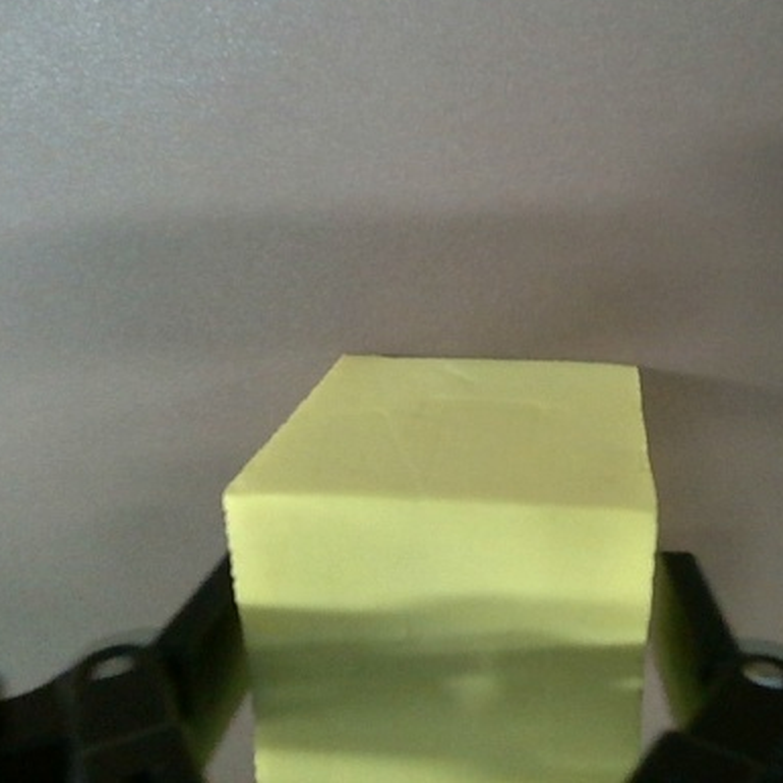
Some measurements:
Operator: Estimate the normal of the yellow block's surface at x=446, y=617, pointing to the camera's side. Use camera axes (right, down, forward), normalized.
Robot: x=-0.20, y=0.39, z=-0.90
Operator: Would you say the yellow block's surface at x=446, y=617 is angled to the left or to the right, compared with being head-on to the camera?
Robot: Left
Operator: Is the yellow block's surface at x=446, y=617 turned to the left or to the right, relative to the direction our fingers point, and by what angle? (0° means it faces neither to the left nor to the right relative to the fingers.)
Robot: Left by 3°
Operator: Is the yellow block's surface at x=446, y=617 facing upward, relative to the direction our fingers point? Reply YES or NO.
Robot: NO
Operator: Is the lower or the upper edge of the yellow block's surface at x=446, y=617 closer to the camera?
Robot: Upper
